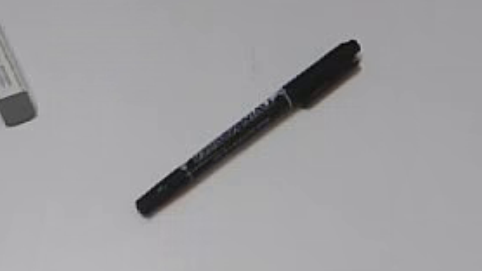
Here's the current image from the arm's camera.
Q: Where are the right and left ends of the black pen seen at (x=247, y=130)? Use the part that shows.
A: (x=360, y=47) and (x=137, y=209)
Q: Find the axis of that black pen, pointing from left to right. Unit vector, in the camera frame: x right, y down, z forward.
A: [0.76, -0.54, 0.36]
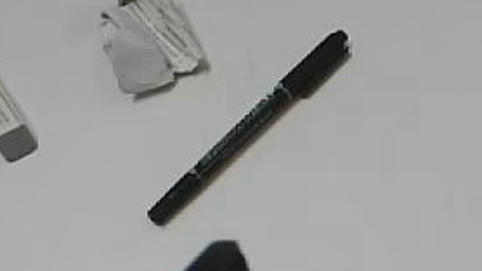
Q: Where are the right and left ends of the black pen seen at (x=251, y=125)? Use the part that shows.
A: (x=347, y=37) and (x=151, y=219)
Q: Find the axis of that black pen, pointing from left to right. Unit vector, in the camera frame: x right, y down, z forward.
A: [0.68, -0.65, 0.35]
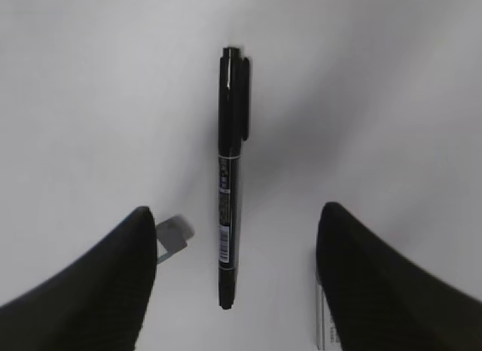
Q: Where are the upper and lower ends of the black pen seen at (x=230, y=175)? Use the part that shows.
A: (x=234, y=47) and (x=225, y=309)
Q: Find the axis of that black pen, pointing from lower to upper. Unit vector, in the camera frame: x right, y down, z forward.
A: [0.04, -0.93, -0.37]
